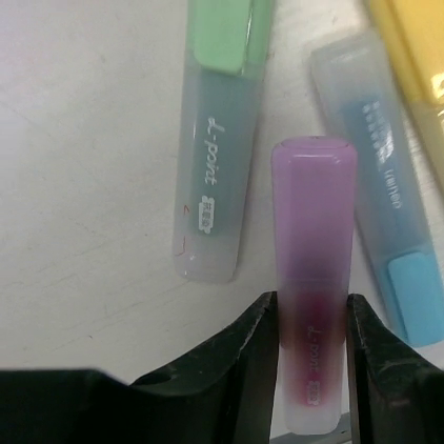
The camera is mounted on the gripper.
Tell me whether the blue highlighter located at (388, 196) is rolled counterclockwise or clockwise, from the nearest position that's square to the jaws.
CCW
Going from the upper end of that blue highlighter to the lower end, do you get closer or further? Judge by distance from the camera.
further
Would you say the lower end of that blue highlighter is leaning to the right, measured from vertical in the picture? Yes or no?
yes
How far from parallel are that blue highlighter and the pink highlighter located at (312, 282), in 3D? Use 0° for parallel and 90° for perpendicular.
19°
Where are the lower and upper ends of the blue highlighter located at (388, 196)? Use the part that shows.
(426, 345) and (347, 38)
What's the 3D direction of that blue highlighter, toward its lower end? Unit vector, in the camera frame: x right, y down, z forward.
(0.36, 0.91, 0.19)
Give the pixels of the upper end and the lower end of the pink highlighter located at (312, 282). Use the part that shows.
(313, 137) and (312, 434)
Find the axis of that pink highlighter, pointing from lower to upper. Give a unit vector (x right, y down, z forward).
(-0.09, -0.92, -0.37)
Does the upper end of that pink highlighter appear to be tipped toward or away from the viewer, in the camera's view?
toward
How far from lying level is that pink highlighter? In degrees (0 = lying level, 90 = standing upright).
2°
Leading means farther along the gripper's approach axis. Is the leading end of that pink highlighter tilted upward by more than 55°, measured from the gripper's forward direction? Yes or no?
yes
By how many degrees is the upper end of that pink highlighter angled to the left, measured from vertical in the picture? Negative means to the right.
0
